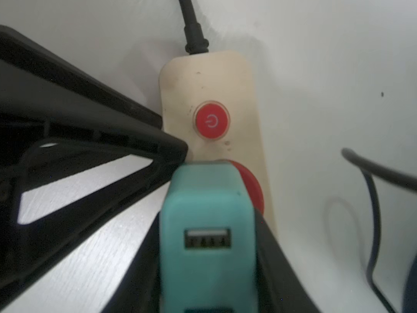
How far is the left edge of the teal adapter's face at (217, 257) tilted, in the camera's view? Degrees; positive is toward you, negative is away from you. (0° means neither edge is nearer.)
4
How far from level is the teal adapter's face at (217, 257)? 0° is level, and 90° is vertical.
2 degrees
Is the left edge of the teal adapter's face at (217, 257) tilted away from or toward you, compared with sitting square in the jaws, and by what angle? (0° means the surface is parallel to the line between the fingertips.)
toward by 2 degrees
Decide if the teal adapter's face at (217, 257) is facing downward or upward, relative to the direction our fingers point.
up
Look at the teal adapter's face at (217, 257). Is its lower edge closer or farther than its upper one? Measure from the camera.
farther
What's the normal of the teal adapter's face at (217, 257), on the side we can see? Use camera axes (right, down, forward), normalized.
x=0.04, y=0.12, z=-0.99
